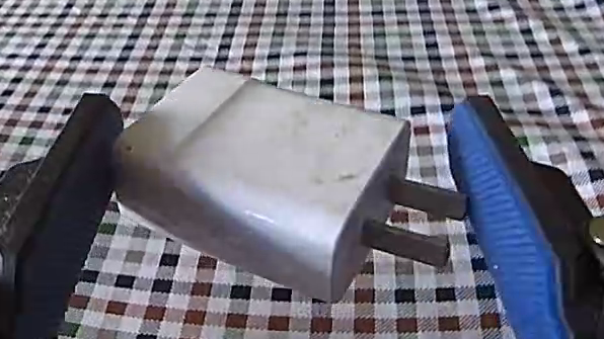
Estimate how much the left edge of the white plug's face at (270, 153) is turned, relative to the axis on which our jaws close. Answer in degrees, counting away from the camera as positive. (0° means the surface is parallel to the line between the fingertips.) 4
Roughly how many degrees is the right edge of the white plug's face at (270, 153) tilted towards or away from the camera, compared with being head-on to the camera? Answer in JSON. {"direction": "towards", "degrees": 6}
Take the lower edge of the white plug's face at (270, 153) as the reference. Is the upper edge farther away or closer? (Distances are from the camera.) Farther away
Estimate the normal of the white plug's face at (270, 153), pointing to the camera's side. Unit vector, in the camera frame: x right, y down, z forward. (-0.05, -0.61, -0.79)
